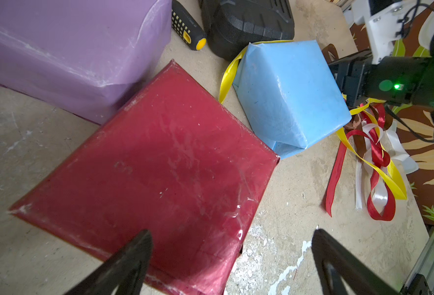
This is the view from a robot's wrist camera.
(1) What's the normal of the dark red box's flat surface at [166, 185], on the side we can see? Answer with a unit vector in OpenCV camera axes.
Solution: [0.34, -0.23, -0.91]
